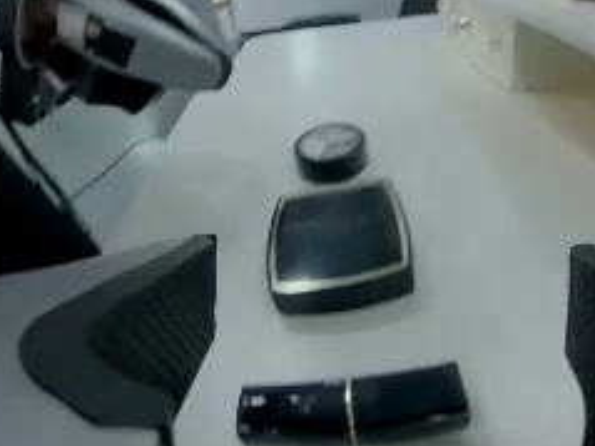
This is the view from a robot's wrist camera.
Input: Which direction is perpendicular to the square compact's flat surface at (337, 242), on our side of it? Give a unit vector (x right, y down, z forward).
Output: [-0.22, -0.70, -0.68]
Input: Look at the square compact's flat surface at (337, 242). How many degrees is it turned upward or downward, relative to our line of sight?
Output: upward by 42 degrees
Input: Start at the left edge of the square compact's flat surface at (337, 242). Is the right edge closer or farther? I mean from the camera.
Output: closer
